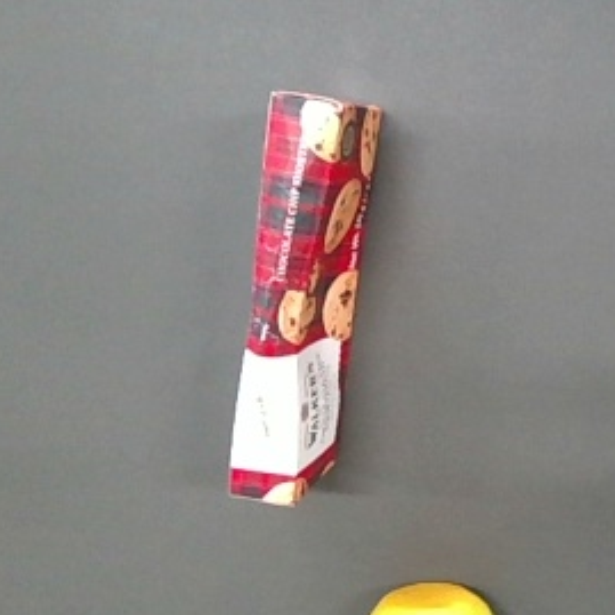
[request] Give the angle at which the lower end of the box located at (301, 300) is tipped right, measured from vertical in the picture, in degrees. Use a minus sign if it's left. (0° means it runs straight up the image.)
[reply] -7
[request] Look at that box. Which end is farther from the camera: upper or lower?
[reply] the lower end
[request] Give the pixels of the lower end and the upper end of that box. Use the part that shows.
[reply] (275, 502) and (327, 97)
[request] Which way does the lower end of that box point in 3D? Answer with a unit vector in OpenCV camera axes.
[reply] (-0.13, 0.96, 0.24)
